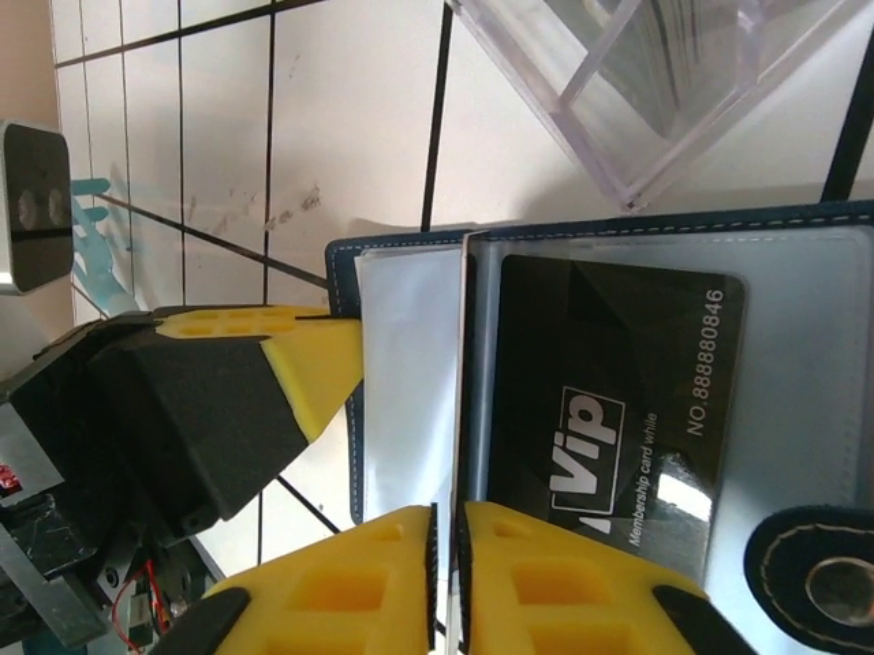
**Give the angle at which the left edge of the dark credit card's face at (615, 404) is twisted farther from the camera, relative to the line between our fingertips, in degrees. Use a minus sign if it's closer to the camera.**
44

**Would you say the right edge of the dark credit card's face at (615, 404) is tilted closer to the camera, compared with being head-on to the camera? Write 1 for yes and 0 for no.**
1

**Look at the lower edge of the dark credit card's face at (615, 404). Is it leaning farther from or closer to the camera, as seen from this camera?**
farther

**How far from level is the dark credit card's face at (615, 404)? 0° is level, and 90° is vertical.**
2 deg

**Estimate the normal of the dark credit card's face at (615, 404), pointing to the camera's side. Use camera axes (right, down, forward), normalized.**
x=-0.71, y=0.09, z=-0.70

